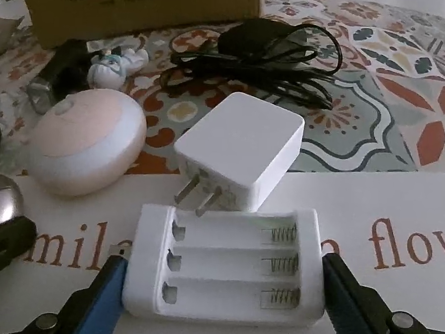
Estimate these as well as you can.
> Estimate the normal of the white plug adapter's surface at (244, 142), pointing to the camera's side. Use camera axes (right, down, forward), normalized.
[-0.06, -0.64, -0.77]
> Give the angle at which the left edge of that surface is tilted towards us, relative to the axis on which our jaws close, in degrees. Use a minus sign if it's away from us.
-4
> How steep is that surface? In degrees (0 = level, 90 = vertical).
0°
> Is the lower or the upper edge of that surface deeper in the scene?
upper
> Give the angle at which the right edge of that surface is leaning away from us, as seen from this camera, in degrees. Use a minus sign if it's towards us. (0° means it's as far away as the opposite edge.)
-1
